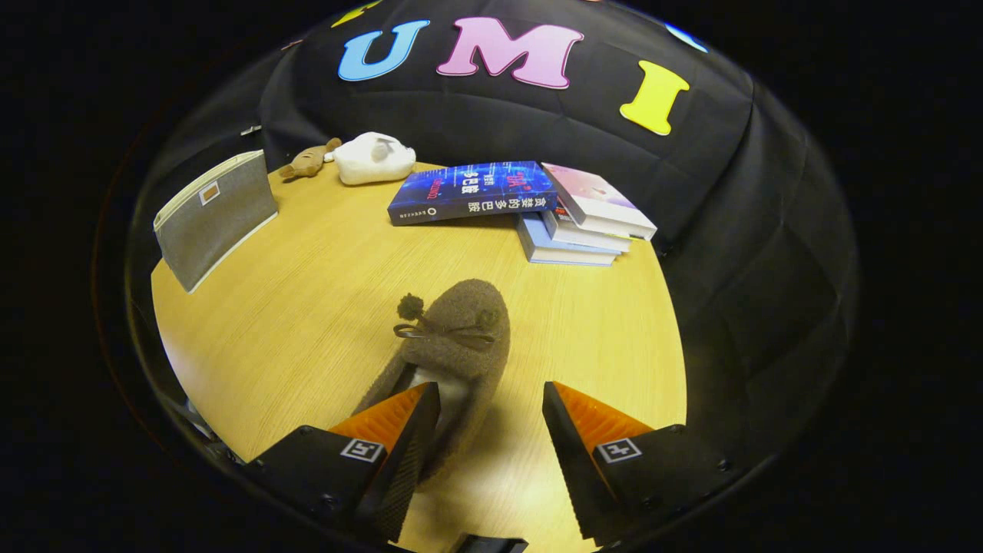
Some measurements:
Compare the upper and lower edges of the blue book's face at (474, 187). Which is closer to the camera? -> Lower
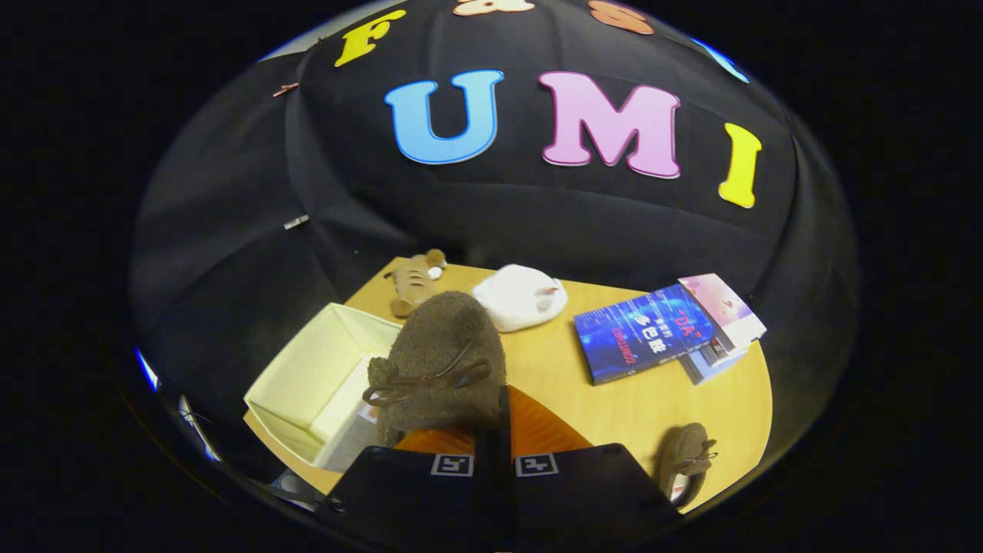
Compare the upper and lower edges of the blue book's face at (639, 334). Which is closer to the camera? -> Lower
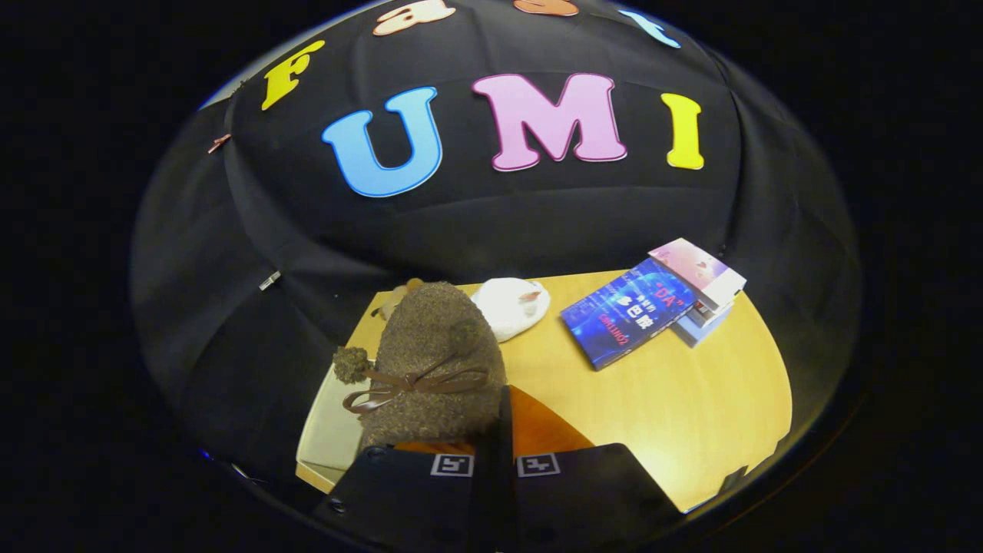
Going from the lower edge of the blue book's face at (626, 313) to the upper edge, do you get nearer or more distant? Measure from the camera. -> More distant
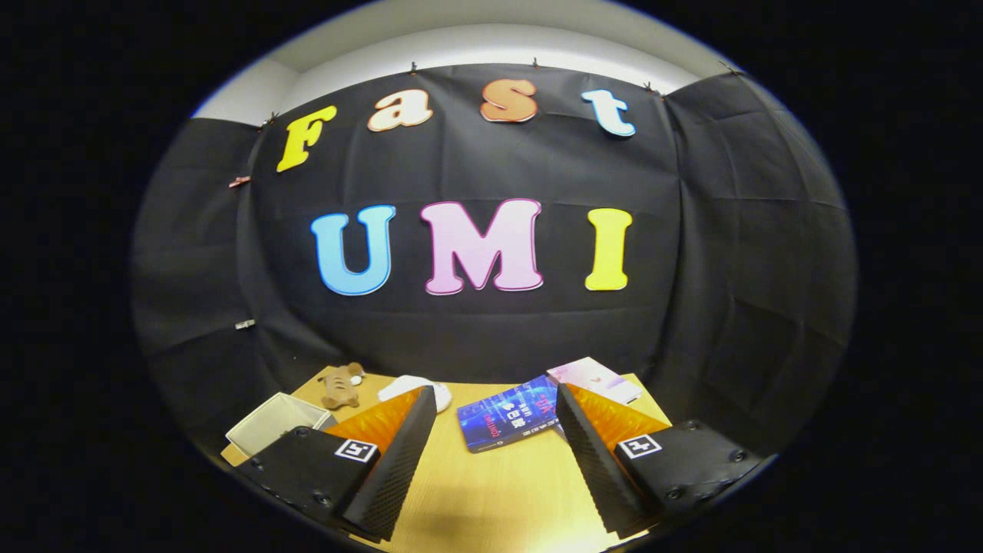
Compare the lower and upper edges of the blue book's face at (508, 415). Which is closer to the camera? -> Lower
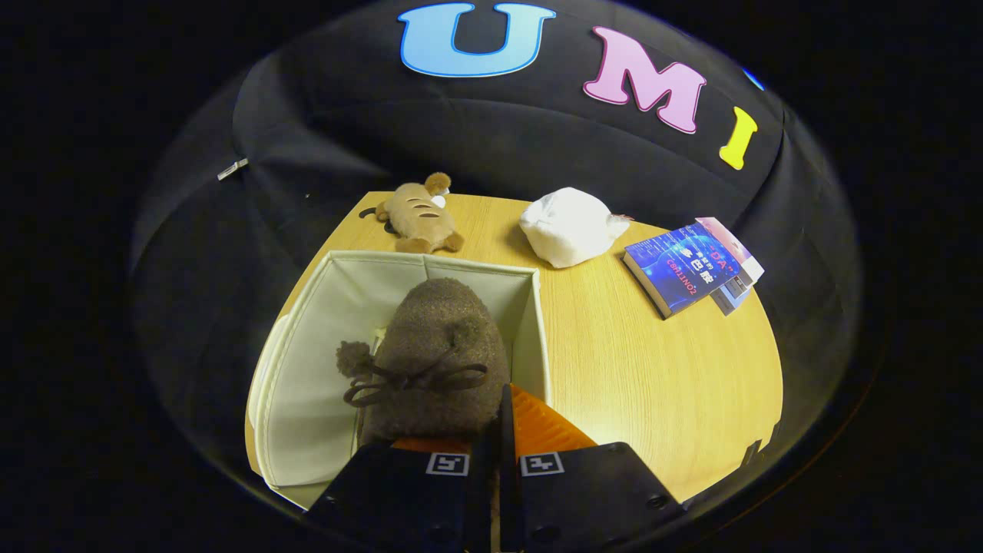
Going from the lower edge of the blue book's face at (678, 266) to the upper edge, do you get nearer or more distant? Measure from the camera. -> More distant
